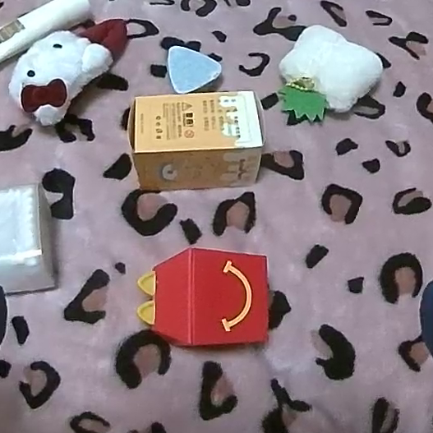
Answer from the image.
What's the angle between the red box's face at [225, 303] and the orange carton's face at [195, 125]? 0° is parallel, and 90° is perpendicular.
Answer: 20°
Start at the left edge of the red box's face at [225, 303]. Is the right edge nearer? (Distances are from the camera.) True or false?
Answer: false
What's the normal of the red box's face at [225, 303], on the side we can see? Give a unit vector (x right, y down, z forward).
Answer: [0.33, -0.25, -0.91]
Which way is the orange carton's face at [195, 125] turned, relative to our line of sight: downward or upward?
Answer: upward
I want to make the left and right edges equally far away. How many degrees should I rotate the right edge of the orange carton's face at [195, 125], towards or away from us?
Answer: 0°
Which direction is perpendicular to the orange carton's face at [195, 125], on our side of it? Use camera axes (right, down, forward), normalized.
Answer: [0.04, -0.43, -0.90]
